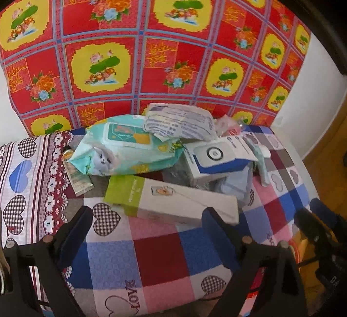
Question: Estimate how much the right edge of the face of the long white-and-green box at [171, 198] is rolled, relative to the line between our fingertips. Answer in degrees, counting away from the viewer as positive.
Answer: 3

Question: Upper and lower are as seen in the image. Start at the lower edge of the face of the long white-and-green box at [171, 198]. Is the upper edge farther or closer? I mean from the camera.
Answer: farther

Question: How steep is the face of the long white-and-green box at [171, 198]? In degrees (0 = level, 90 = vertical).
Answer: 2°

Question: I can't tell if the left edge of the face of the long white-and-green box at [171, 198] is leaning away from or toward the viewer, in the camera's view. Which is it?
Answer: toward

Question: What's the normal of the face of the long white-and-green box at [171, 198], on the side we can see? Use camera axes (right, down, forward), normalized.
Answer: [0.22, -0.59, -0.78]

